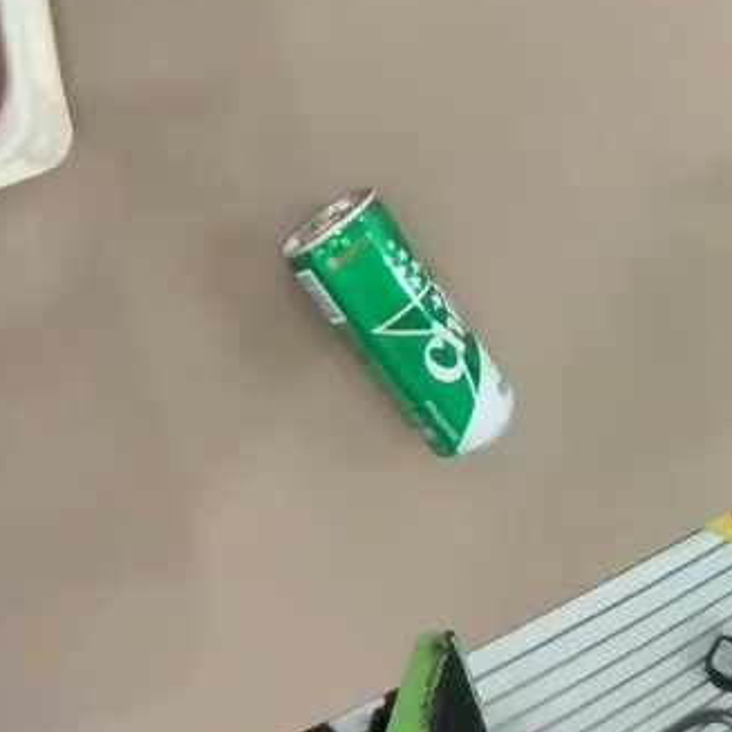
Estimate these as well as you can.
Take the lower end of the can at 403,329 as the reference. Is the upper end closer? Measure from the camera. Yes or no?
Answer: Yes.
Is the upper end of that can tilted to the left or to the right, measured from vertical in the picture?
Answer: To the left.
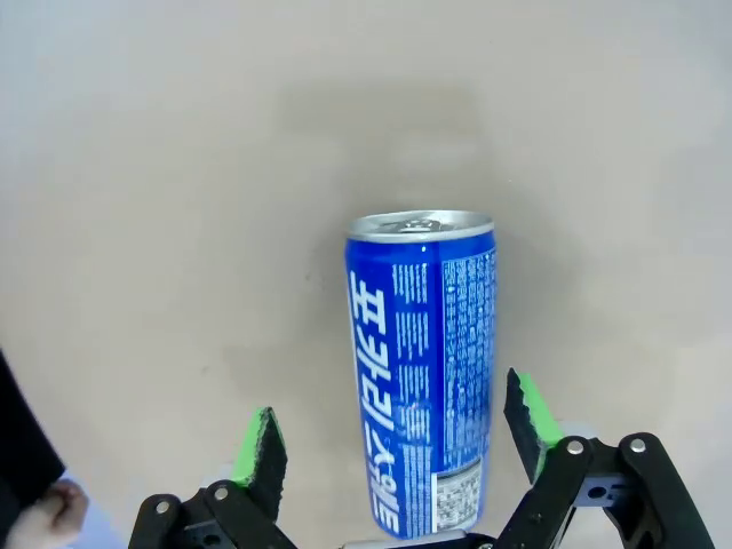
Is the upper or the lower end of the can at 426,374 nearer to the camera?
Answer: The upper end.
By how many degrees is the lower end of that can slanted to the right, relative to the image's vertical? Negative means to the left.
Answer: -1
